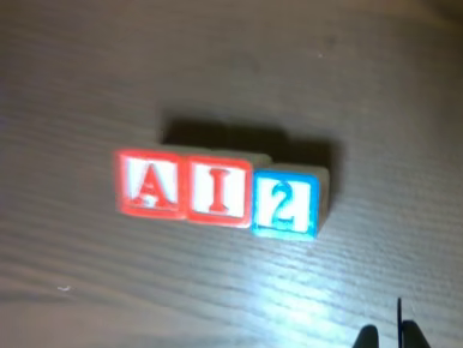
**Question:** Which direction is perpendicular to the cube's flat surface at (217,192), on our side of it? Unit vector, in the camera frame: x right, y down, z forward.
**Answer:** [-0.37, 0.14, -0.92]

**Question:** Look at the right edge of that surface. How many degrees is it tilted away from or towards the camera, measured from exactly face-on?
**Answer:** towards by 23°

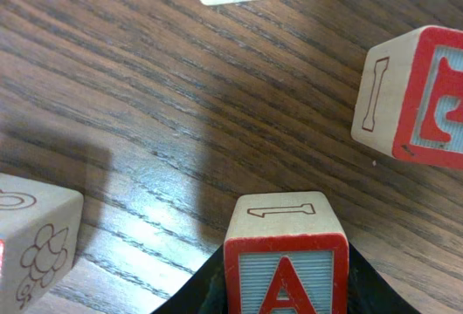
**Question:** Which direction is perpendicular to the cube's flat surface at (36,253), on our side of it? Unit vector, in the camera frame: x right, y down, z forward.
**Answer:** [0.97, 0.25, -0.02]

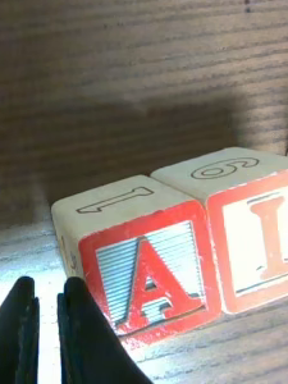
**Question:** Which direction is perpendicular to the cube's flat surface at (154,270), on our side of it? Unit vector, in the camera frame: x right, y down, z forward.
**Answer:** [0.37, 0.13, -0.92]

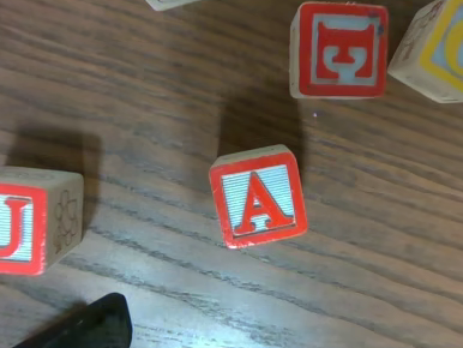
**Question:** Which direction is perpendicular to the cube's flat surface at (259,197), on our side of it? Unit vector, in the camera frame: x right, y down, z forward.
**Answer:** [-0.06, 0.16, -0.98]

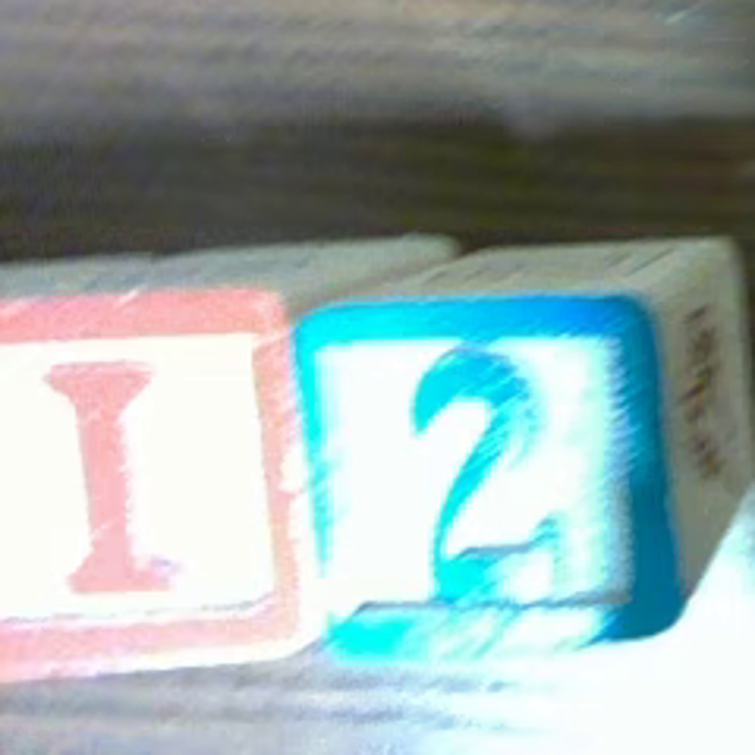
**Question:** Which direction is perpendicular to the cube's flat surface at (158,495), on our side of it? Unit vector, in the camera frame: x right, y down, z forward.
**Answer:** [-0.47, 0.24, -0.85]

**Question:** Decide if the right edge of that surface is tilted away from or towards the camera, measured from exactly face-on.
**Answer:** towards

